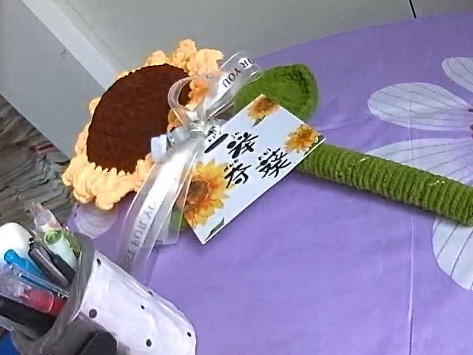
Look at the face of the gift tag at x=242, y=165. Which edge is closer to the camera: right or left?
the right edge

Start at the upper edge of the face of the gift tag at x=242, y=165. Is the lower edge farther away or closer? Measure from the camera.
closer

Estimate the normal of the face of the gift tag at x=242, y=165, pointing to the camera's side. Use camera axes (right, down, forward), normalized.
(-0.49, -0.57, -0.67)

